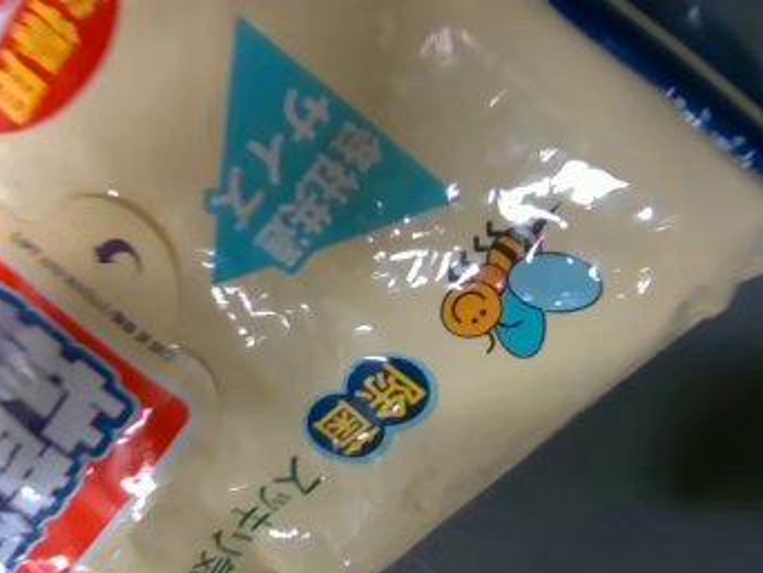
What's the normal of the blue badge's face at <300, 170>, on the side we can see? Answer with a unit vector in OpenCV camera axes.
x=0.04, y=0.13, z=-0.99

